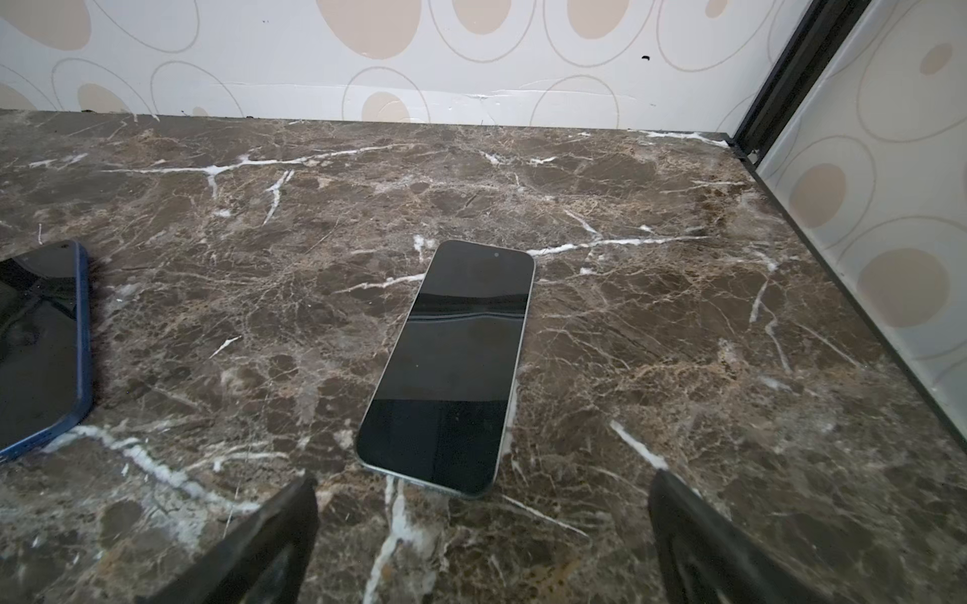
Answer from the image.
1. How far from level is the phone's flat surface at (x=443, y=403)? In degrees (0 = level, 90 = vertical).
1°.
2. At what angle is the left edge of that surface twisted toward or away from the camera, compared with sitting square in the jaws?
0°.
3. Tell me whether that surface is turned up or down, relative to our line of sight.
Up.
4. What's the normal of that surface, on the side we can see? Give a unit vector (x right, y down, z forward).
x=0.00, y=-0.60, z=-0.80
